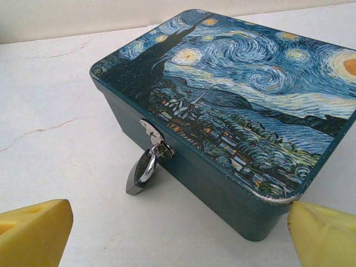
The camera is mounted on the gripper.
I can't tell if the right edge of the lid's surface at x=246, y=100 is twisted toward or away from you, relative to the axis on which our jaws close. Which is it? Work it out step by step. Normal (right, down, forward): [-0.15, -0.62, -0.77]
Line between the fingertips: [1.00, 0.01, 0.00]
Result: toward me
